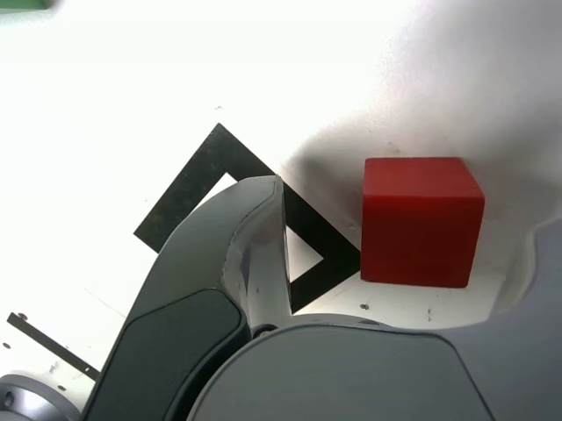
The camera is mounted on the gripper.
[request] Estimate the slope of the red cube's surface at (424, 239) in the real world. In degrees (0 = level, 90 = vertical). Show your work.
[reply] Normal (right, down, forward): (-0.24, 0.42, -0.87)
Up: (-0.23, 0.48, -0.85)
Result: 4 degrees
